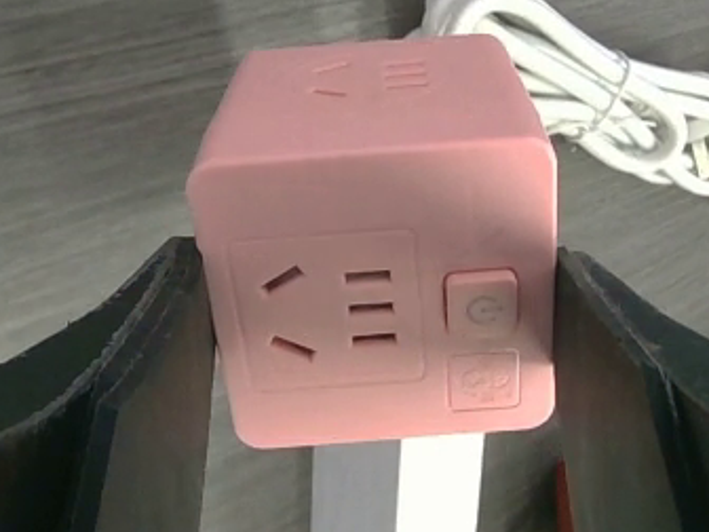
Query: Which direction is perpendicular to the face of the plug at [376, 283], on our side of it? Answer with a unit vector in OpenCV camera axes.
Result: x=-0.04, y=0.49, z=-0.87
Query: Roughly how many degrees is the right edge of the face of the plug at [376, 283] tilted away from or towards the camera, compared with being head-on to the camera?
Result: Towards by 1°.
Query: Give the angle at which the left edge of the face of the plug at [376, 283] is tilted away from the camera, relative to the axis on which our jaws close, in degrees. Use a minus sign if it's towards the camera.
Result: 0
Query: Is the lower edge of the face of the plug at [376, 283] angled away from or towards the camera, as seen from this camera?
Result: Away.
